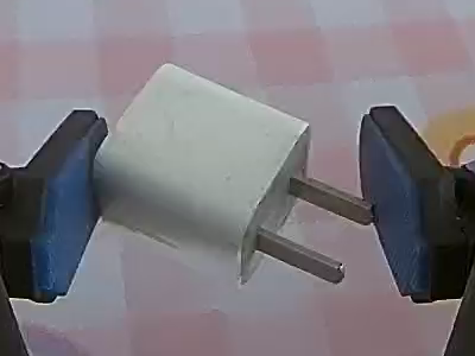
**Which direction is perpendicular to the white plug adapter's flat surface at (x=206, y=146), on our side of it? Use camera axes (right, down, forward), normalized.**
[0.00, -0.54, -0.84]

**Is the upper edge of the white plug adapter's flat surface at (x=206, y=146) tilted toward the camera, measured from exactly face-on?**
no

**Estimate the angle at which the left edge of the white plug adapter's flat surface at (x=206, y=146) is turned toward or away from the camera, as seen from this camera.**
2° away

